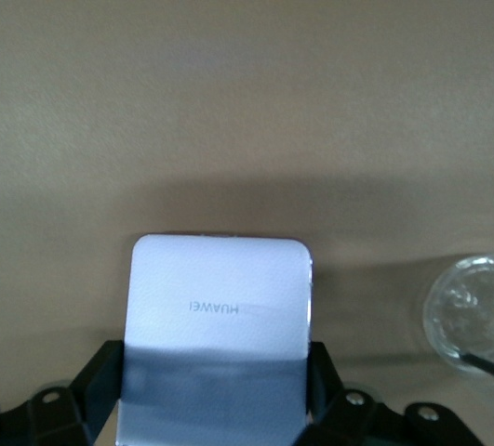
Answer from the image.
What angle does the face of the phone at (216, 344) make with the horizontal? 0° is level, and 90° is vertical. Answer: 19°
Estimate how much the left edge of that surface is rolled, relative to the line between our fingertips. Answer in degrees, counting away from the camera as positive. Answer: 4
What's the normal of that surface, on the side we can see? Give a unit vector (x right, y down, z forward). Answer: [-0.05, -0.16, -0.99]
